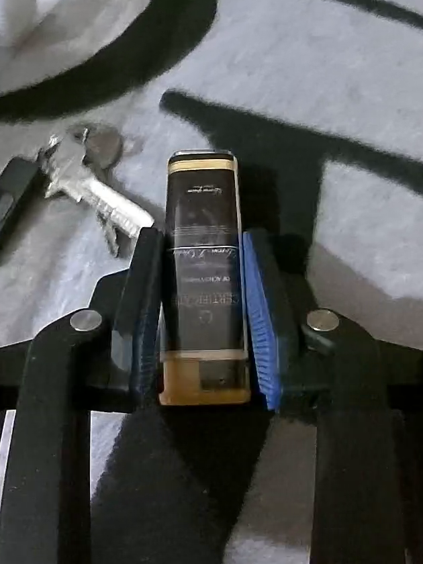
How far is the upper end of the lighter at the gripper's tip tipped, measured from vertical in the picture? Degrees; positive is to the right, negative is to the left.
-2

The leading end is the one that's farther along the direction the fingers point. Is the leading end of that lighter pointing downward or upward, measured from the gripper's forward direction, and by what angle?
Up by 42°.

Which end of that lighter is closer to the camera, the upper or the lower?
Lower.

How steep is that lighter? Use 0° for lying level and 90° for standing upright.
4°.

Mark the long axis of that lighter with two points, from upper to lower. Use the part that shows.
(199, 150) and (207, 406)

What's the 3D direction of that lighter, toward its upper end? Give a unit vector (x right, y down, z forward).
[-0.04, -0.97, 0.23]

